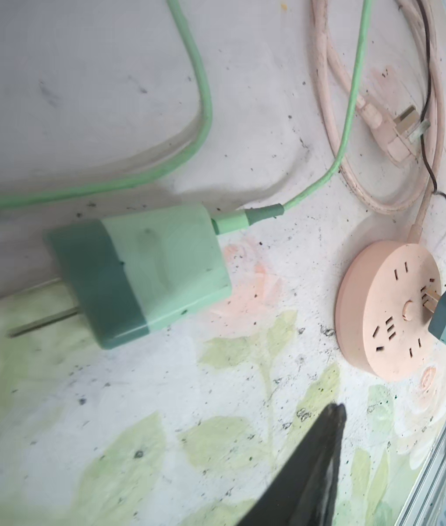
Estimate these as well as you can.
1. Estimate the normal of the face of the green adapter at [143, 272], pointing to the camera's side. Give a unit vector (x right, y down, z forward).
(0.36, 0.10, -0.93)
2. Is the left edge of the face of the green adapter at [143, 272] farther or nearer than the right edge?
nearer
